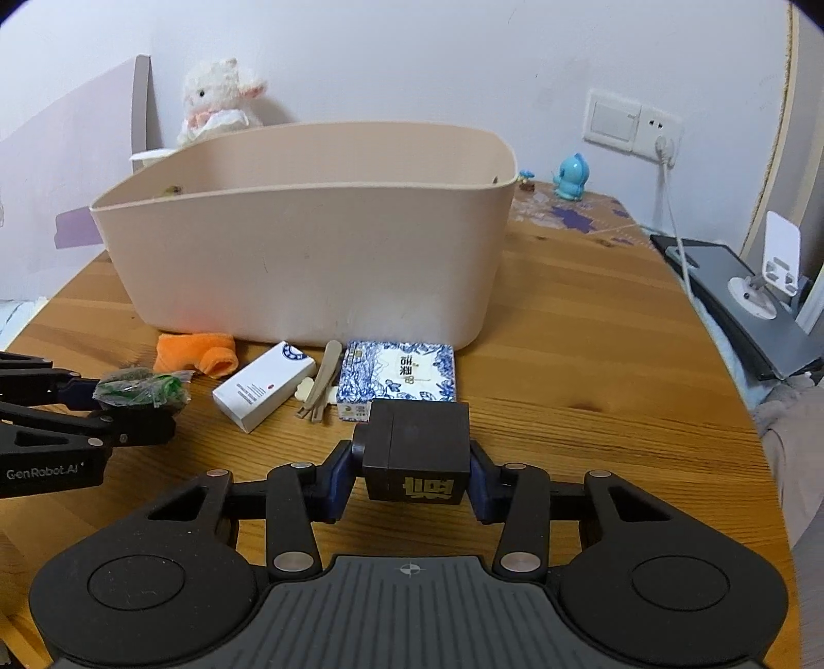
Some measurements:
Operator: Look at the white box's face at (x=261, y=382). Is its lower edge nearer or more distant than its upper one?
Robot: Nearer
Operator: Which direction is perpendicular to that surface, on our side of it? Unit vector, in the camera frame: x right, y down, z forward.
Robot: (0.06, -0.75, -0.66)
